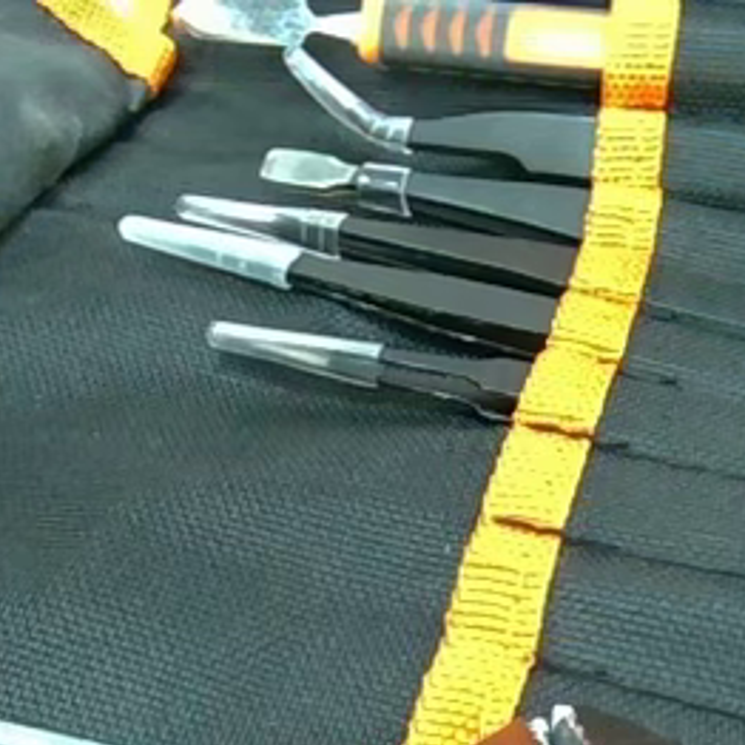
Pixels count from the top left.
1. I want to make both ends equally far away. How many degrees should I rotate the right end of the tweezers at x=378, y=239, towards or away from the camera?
turn it 17 degrees away from the camera
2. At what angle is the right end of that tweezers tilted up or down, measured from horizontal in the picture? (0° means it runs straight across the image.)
10 degrees down
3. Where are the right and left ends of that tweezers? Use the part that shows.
x=572, y=273 and x=177, y=205
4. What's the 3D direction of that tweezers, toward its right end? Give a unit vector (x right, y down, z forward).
(0.95, 0.17, -0.27)
